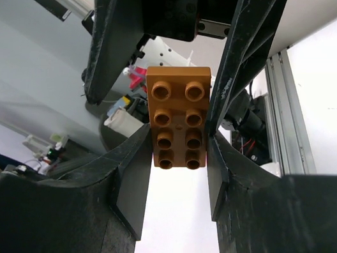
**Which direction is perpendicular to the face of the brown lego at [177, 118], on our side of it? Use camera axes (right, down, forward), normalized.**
(-0.06, 0.63, -0.77)

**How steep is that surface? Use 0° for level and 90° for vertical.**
87°

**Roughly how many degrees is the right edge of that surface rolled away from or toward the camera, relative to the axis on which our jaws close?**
1° away

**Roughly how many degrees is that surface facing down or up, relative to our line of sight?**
37° down

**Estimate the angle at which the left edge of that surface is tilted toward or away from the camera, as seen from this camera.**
2° away

